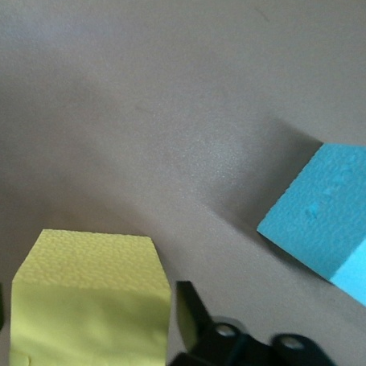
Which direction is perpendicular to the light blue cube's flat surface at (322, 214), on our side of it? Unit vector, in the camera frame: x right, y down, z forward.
x=-0.76, y=-0.56, z=-0.33
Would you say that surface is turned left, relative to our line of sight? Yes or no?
yes
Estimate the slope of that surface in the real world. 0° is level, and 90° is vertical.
88°
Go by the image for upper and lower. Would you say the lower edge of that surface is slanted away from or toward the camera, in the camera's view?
toward
